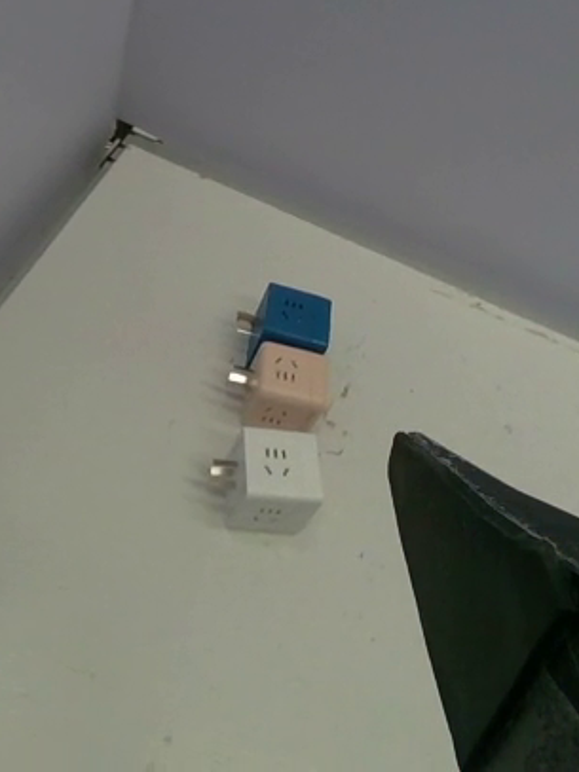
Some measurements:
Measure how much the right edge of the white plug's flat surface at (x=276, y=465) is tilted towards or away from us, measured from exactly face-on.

19 degrees away

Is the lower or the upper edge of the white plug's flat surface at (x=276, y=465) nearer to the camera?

lower

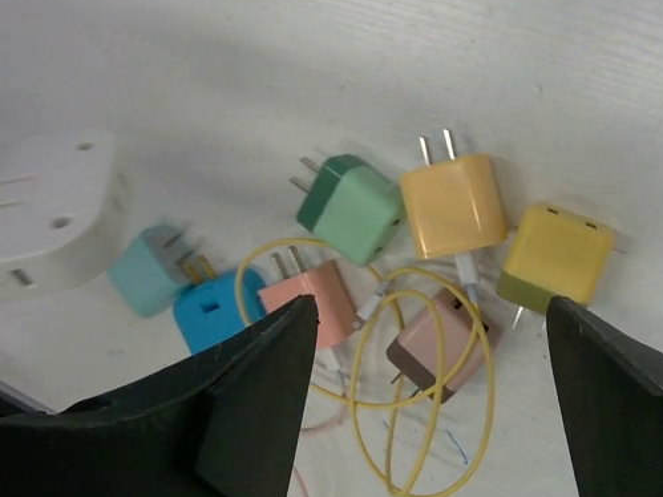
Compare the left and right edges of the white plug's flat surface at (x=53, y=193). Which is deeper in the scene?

left

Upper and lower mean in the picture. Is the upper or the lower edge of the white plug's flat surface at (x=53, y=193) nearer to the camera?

lower

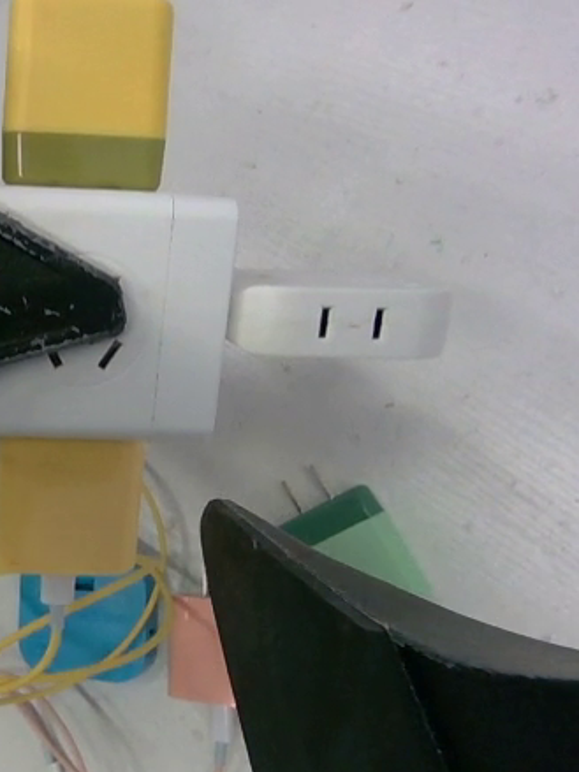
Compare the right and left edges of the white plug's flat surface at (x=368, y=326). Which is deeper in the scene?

right

